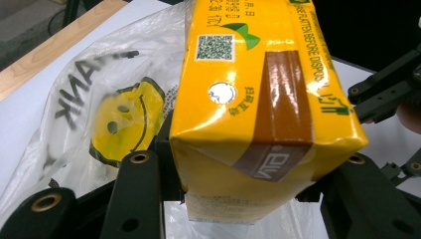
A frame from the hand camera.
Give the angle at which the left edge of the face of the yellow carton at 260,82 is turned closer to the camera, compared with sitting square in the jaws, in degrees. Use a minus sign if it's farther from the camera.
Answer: 1
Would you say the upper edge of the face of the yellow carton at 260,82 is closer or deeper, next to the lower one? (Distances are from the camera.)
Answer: deeper
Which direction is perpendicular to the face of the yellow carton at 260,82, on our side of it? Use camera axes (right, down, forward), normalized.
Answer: (0.03, -0.48, -0.87)
